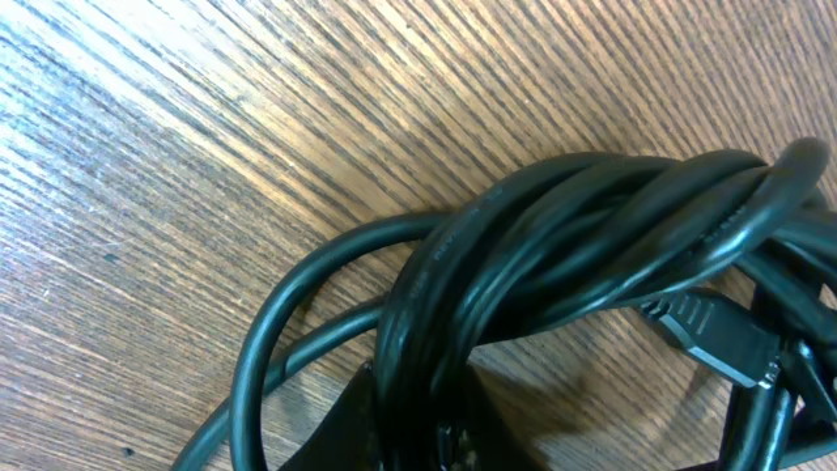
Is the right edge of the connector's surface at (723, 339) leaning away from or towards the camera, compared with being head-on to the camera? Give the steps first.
Normal (right, down, forward): (0.08, 0.11, -0.99)
Result: Away
